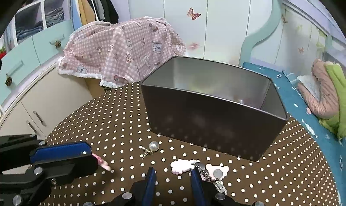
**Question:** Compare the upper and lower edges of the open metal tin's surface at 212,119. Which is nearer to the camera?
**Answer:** upper

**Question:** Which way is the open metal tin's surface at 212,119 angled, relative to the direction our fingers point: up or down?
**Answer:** down

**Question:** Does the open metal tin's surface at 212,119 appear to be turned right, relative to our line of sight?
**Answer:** no

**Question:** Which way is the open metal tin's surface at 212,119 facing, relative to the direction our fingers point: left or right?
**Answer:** left

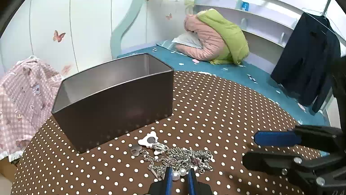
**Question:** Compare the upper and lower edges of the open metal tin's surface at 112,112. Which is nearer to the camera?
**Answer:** upper

